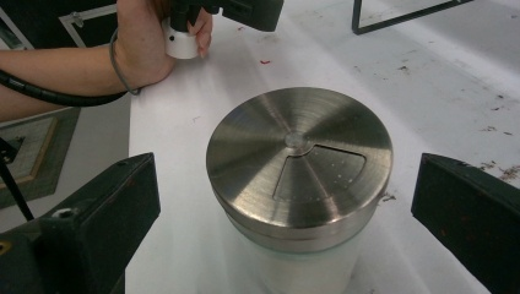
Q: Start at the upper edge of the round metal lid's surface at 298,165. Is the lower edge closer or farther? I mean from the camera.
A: Closer
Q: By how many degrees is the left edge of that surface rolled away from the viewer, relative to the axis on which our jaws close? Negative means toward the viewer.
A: 9
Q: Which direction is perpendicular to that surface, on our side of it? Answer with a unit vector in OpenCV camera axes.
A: x=-0.14, y=-0.65, z=-0.75
